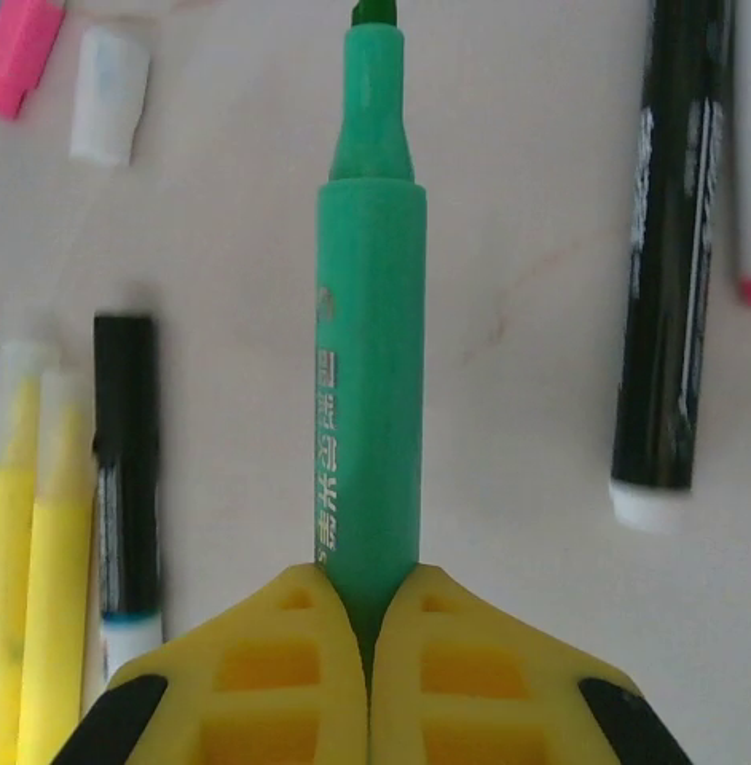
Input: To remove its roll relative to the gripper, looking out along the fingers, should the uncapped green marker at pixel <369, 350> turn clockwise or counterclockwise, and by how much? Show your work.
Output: Ends: upper <373, 0>; lower <365, 682>
Axis, lower to upper (right, down, forward): x=0.01, y=-1.00, z=-0.05
Fingers: x=-0.01, y=-0.45, z=0.89
Result: 0°.
